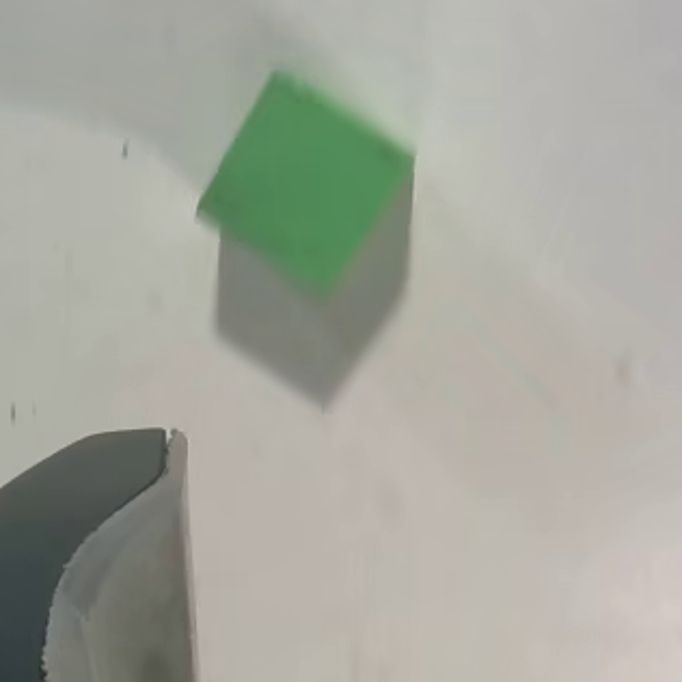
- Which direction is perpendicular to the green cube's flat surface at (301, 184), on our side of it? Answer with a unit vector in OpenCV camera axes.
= [-0.05, 0.10, -0.99]
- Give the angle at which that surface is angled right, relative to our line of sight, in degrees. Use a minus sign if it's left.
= -5
